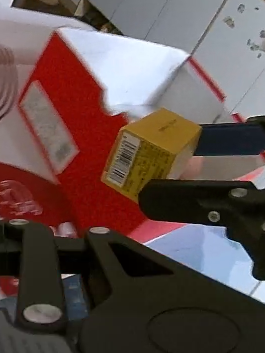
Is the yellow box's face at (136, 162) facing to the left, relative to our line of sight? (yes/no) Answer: yes
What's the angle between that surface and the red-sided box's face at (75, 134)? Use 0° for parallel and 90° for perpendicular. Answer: 23°
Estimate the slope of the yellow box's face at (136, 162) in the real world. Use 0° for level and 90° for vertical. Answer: 79°
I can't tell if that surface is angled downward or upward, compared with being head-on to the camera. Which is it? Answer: down
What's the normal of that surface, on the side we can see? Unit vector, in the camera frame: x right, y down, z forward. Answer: (-0.28, 0.27, -0.92)
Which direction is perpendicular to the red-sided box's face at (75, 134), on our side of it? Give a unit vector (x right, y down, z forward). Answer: (-0.62, 0.11, -0.78)
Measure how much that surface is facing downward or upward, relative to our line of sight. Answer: down by 3°
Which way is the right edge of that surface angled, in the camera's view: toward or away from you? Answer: toward
